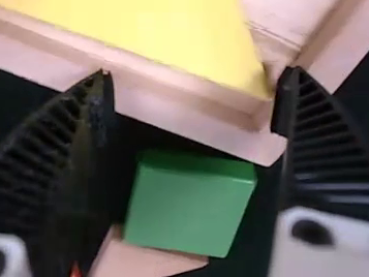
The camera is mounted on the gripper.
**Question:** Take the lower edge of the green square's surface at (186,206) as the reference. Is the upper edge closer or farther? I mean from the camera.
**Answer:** closer

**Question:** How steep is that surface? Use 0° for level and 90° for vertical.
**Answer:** 2°

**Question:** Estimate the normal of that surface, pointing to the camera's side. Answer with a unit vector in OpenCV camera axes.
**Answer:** x=0.06, y=0.65, z=-0.76

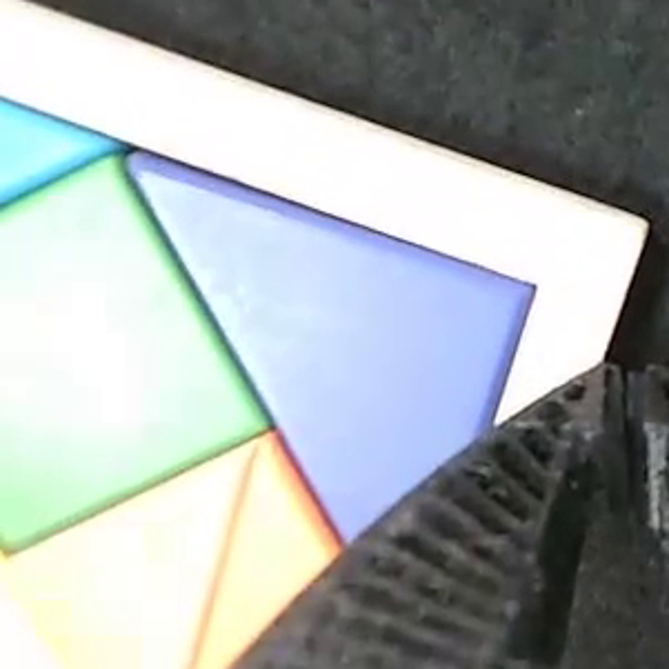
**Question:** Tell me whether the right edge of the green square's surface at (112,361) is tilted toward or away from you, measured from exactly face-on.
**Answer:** toward

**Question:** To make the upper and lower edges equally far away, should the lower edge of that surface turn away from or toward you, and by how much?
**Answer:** turn it 15° toward me

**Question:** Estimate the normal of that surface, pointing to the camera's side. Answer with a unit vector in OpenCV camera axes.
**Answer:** x=-0.34, y=0.21, z=-0.92

